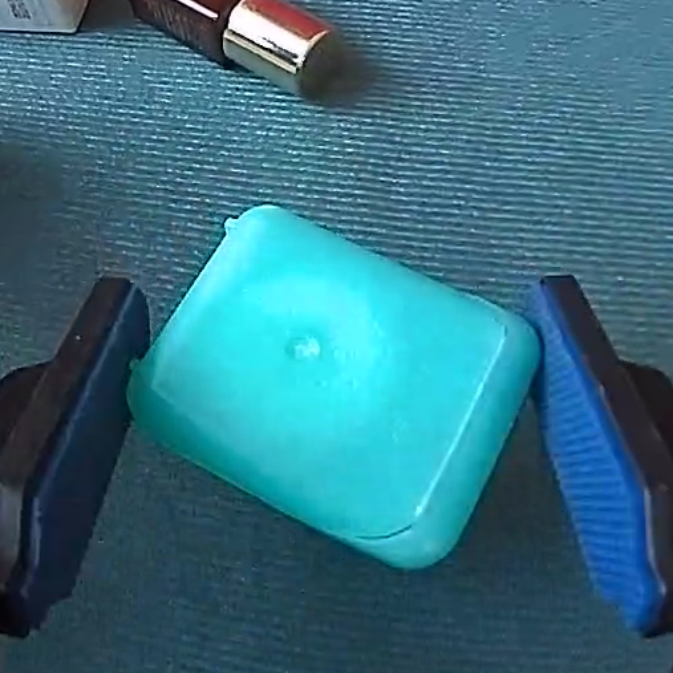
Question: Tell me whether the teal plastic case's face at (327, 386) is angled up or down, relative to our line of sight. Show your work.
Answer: Normal (right, down, forward): [-0.04, -0.35, -0.94]
Result: Up.

